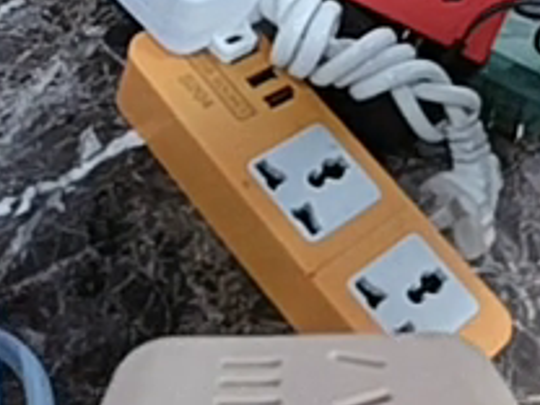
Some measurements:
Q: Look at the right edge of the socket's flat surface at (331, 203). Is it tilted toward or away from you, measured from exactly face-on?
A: away from me
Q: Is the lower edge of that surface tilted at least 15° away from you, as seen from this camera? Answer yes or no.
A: no
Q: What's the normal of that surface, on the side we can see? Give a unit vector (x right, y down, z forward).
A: x=0.25, y=-0.46, z=-0.85
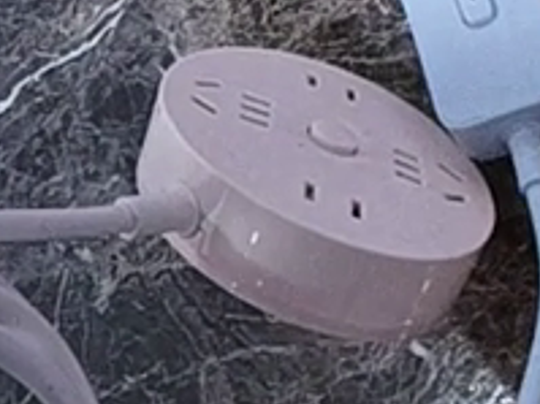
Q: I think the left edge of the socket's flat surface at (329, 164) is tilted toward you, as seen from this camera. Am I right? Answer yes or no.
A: yes
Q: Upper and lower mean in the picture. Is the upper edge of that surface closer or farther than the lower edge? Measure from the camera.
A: farther
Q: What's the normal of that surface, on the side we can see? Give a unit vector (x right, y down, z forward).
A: x=0.35, y=-0.75, z=-0.57
